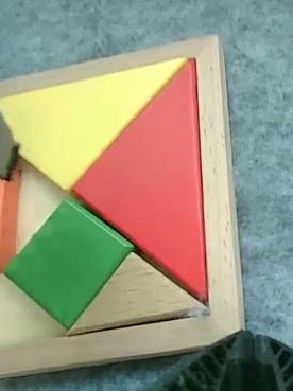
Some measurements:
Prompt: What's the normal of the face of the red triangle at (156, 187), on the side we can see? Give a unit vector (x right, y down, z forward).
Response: x=-0.41, y=-0.41, z=-0.82

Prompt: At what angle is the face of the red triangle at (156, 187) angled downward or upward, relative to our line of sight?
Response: 27 degrees upward

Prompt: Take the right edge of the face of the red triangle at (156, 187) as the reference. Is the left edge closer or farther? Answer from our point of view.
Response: farther

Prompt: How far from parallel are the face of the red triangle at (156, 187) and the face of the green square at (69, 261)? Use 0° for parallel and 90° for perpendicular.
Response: 2 degrees

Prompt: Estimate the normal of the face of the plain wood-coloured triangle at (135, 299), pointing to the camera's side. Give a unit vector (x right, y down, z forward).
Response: x=-0.42, y=-0.38, z=-0.82

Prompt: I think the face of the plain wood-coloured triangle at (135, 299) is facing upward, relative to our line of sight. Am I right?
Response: yes

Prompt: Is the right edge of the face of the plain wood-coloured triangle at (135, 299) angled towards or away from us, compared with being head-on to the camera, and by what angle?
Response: 27 degrees towards us

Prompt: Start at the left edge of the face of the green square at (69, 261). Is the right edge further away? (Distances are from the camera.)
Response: no

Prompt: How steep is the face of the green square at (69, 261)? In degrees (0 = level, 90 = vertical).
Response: 1 degree

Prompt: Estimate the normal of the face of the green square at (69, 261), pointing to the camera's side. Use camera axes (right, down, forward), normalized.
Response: x=-0.44, y=-0.39, z=-0.81

